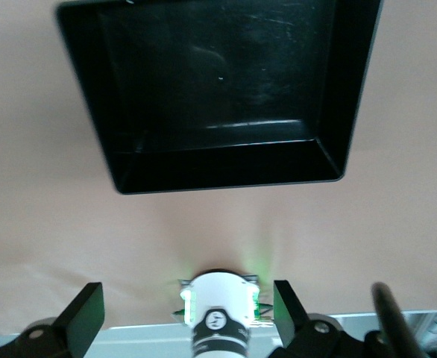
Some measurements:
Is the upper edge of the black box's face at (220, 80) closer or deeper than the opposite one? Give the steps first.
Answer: Normal (right, down, forward): x=0.00, y=0.60, z=-0.80
Result: Closer.
